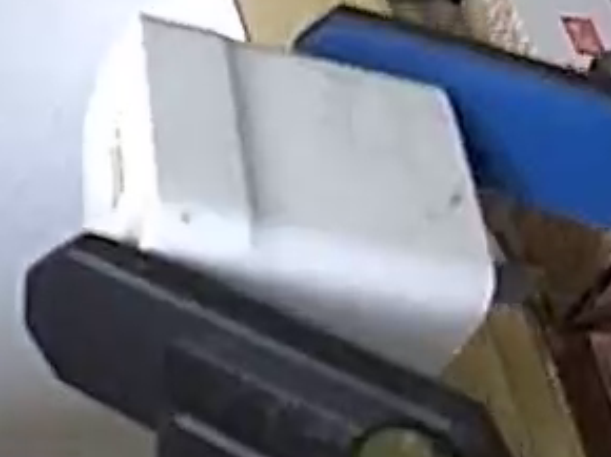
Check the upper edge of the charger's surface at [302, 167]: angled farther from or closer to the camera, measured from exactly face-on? farther from the camera
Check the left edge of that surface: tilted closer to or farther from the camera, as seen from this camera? closer to the camera
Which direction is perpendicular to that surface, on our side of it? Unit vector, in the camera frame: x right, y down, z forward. x=0.46, y=-0.61, z=-0.65
